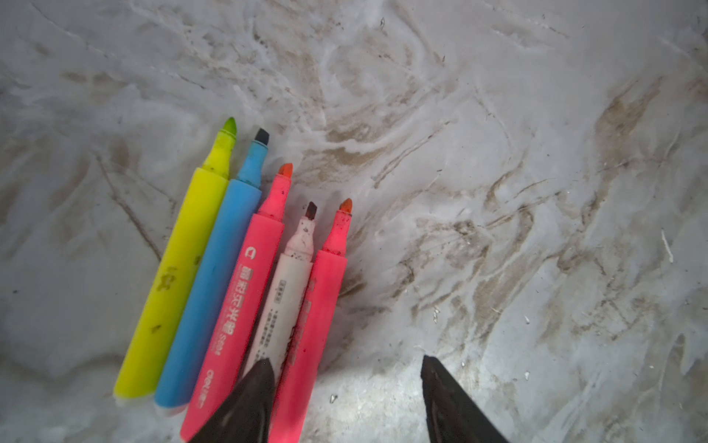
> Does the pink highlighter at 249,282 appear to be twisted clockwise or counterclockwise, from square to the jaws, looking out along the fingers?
CW
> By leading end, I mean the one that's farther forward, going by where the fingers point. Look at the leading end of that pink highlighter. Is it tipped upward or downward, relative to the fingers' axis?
up
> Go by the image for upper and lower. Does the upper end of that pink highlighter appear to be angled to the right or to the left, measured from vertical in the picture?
right
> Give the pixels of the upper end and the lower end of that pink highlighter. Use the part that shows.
288,162 and 197,442
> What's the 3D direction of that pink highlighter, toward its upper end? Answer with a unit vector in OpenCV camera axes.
x=0.30, y=-0.95, z=0.14
